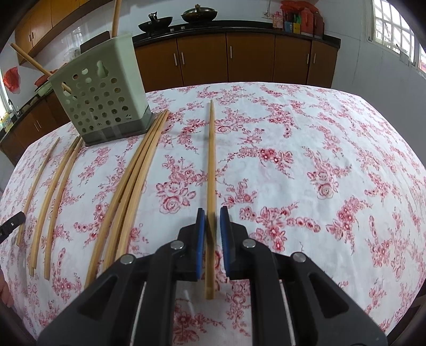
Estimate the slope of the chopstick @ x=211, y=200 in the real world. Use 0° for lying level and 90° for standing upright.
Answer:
0°.
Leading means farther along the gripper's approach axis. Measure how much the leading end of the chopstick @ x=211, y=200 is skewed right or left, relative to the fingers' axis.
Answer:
1° right.
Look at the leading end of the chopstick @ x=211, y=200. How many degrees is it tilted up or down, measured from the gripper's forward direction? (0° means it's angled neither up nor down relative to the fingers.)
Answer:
36° up.
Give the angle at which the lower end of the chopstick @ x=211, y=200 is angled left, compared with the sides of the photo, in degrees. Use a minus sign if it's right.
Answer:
1
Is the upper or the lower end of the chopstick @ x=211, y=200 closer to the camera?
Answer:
The lower end.
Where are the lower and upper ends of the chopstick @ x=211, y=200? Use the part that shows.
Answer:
x=210, y=299 and x=212, y=99
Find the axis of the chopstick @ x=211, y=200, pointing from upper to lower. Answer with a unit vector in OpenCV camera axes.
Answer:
x=-0.01, y=0.77, z=-0.63
